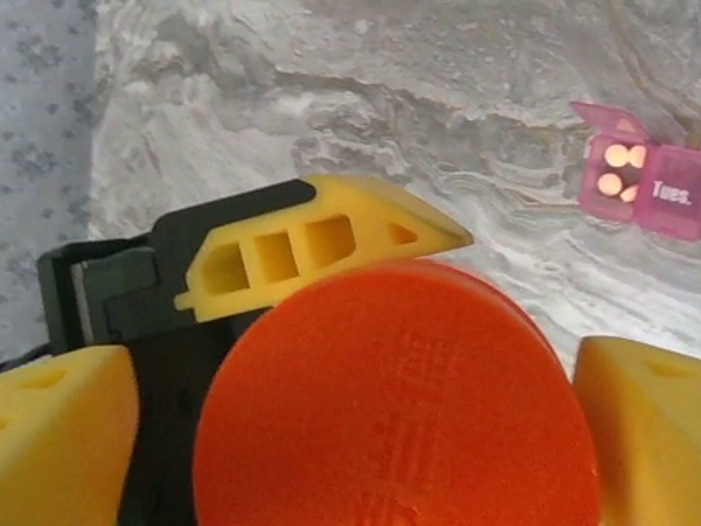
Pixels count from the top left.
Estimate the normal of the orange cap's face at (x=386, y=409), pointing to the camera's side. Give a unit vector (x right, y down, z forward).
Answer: x=-0.21, y=0.06, z=-0.98
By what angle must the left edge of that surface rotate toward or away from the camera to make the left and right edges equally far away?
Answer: turn it 9° toward the camera
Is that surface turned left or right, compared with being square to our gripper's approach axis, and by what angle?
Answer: 14° left
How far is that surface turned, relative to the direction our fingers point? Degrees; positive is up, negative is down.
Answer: 33
